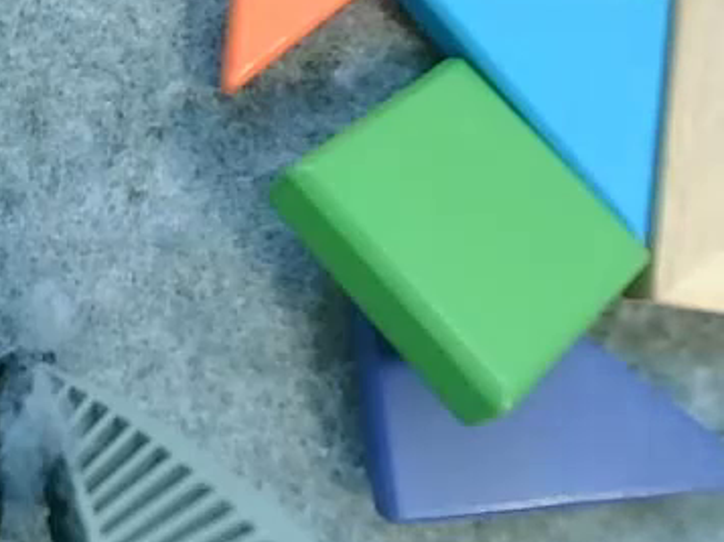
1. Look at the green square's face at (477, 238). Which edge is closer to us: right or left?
the left edge
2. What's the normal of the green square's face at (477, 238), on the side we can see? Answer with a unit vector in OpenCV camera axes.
[0.49, -0.30, -0.82]
